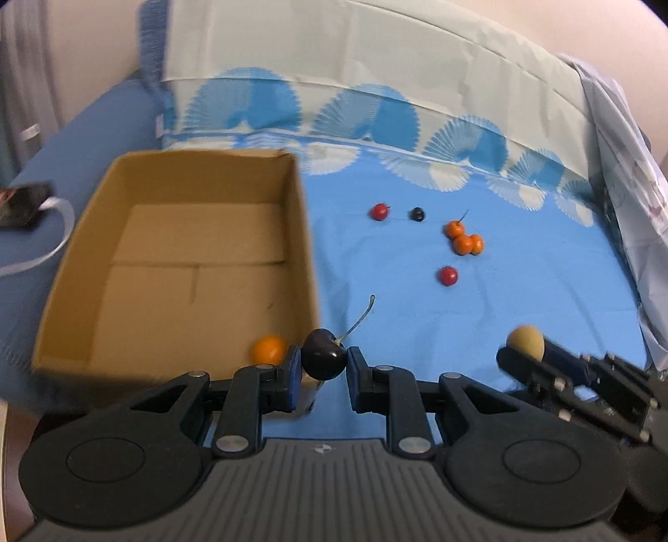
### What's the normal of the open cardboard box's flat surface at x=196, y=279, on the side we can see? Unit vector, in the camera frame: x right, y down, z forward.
x=0.21, y=-0.60, z=-0.77

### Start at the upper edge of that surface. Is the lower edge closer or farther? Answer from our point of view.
Closer.

